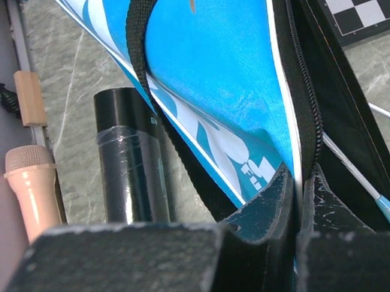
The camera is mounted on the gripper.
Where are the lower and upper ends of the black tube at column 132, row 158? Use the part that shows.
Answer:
column 141, row 228 and column 122, row 87
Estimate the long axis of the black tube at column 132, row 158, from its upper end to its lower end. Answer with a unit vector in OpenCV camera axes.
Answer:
[0.16, 0.97, -0.16]
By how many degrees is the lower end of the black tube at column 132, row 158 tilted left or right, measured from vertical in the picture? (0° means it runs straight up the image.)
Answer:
8° right.
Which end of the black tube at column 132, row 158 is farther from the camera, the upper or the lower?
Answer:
Upper.
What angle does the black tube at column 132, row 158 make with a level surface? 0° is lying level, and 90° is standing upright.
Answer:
1°.
